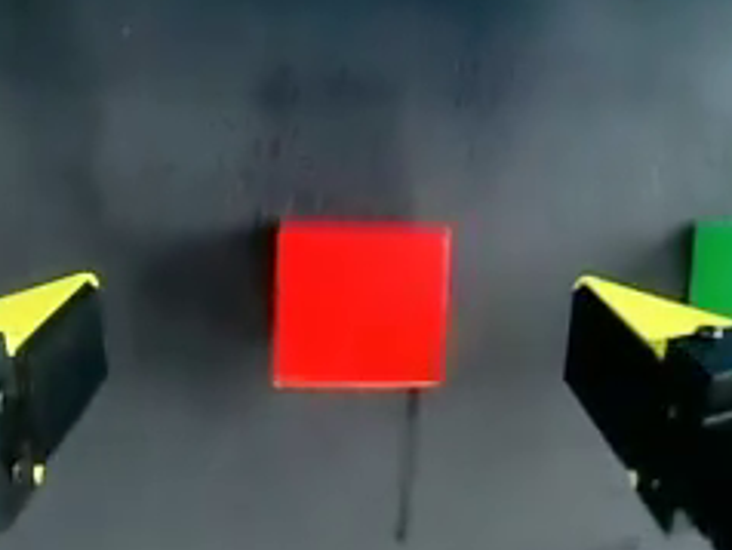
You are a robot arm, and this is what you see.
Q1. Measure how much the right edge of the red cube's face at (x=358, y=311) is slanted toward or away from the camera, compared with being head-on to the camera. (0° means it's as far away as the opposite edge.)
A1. 7° away

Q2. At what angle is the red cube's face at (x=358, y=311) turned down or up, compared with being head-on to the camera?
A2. 8° down

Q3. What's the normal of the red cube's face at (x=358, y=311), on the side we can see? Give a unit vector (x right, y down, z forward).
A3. (0.13, 0.09, -0.99)

